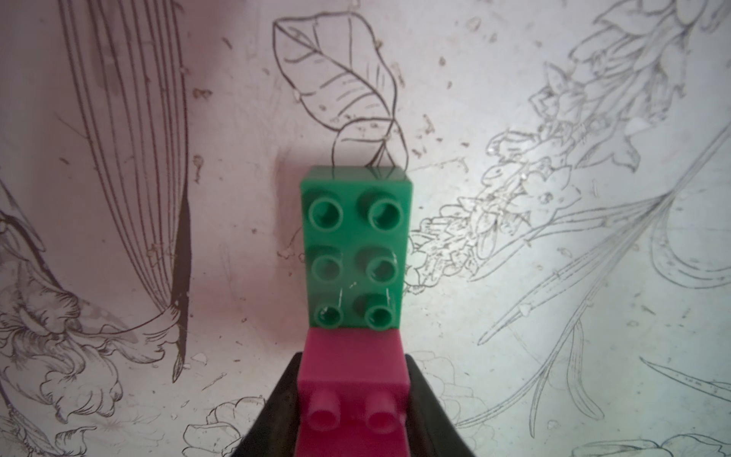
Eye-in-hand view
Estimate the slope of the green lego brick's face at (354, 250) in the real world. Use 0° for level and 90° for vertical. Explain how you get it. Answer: Normal (right, down, forward): [0.01, 0.35, -0.94]
Up: [0.01, 0.40, -0.92]
Result: 3°
